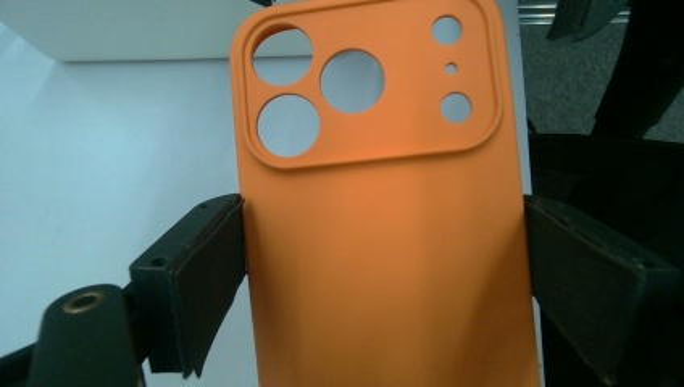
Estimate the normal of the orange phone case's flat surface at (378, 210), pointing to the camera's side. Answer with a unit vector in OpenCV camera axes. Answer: x=-0.07, y=0.01, z=-1.00
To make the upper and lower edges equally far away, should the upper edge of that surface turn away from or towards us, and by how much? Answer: turn it 3 deg away from us
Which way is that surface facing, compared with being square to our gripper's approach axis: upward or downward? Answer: upward
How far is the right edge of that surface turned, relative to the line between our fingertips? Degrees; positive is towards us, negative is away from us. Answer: 4
